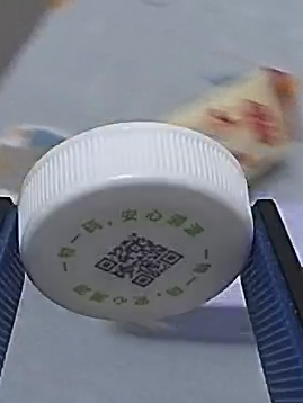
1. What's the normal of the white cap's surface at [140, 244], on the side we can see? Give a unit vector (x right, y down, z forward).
[0.07, 0.69, -0.72]
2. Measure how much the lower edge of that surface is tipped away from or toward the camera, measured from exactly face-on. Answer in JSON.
{"direction": "away", "degrees": 47}
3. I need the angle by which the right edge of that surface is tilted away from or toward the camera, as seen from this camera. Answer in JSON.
{"direction": "away", "degrees": 5}
